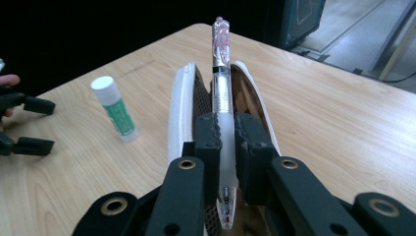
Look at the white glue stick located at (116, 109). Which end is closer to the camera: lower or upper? upper
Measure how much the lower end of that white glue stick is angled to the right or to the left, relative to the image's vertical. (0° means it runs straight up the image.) right by 27 deg
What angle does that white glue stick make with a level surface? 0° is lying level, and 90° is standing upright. 89 deg
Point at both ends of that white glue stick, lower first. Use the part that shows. (131, 140) and (99, 77)
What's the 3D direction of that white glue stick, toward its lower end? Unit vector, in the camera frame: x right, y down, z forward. x=0.08, y=0.71, z=0.70
